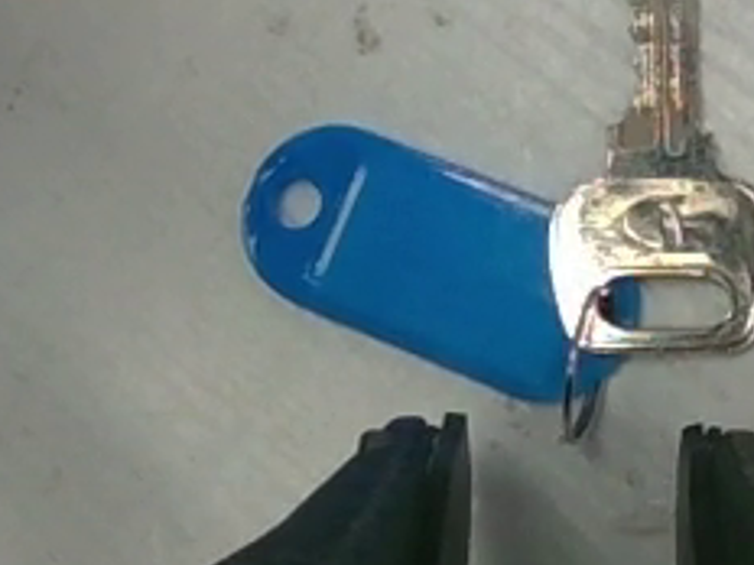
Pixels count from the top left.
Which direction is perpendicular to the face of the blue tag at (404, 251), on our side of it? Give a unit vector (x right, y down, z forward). (-0.33, -0.11, -0.94)
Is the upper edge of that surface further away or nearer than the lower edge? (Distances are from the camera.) Further away
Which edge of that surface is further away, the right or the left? Left
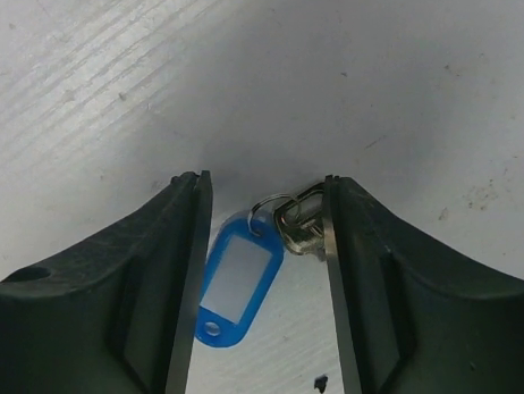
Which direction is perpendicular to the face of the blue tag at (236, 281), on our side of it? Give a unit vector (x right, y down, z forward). (-0.01, 0.38, -0.92)
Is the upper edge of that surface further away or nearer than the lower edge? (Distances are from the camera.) Nearer
